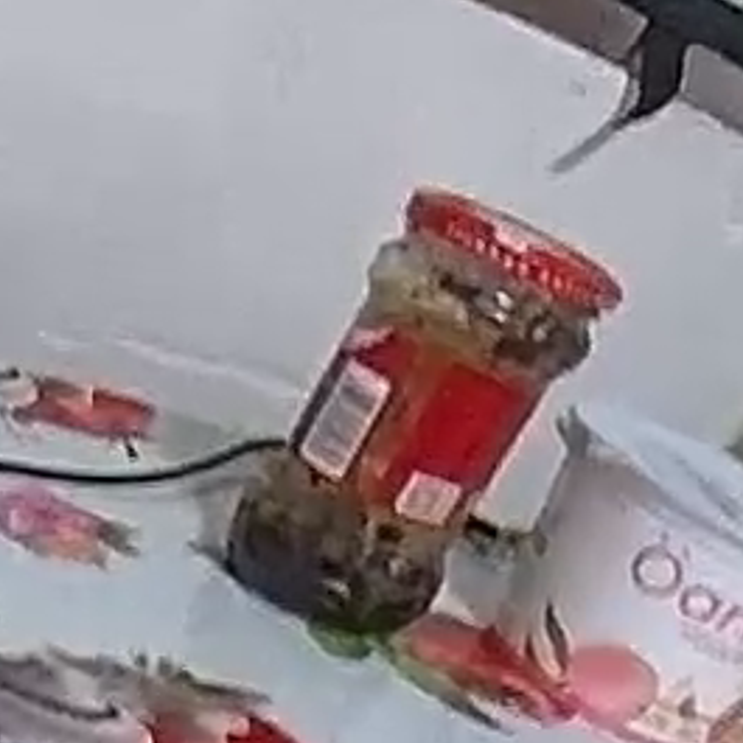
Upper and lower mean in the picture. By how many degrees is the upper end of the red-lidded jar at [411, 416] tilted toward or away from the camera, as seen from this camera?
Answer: Toward by 13°
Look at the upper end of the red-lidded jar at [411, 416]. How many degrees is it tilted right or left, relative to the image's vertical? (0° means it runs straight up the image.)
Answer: Right by 32°
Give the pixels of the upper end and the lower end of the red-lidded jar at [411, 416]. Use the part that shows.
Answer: [535, 227] and [293, 611]
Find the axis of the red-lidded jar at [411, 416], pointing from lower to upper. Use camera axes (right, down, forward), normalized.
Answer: [0.47, -0.86, -0.21]
